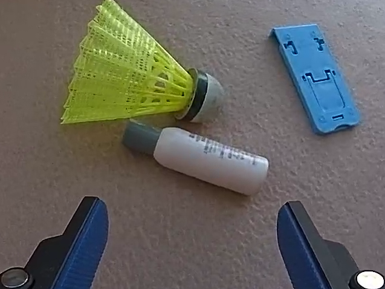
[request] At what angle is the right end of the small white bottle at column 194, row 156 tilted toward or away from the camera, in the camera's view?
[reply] 1° away
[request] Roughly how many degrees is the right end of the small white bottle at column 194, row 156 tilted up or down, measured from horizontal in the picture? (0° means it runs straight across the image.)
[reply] 20° down
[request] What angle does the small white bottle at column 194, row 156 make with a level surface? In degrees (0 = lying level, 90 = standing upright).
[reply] 2°
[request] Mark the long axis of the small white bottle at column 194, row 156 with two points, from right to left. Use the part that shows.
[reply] column 265, row 182 and column 124, row 130
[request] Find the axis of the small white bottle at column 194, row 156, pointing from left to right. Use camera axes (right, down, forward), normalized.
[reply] x=0.94, y=0.35, z=0.00
